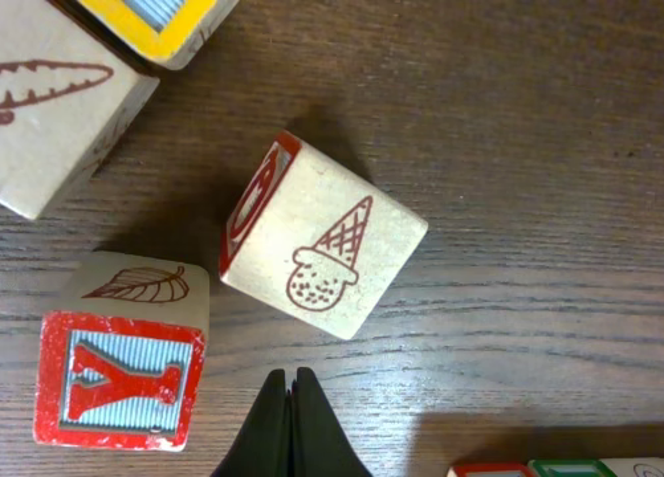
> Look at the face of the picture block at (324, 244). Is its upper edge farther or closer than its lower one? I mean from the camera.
closer
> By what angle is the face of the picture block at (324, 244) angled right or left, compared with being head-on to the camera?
right by 14°
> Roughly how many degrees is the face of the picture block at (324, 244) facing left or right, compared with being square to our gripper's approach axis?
right by 10°
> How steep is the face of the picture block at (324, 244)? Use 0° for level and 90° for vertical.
0°
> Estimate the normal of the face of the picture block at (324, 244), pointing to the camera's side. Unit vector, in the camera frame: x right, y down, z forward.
(0.24, 0.32, -0.92)
